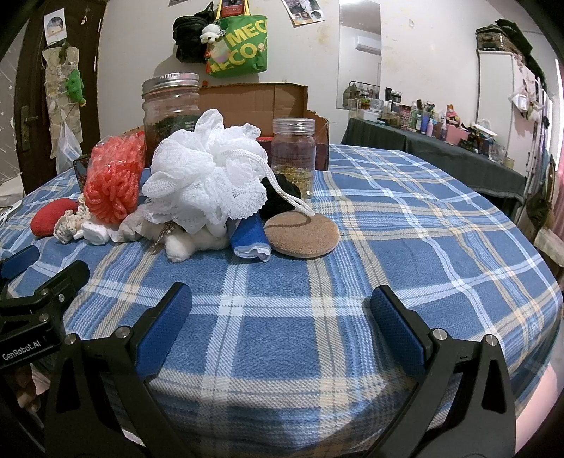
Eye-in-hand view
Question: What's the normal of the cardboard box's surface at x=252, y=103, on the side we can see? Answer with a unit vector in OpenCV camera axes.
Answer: (0.02, 0.52, -0.85)

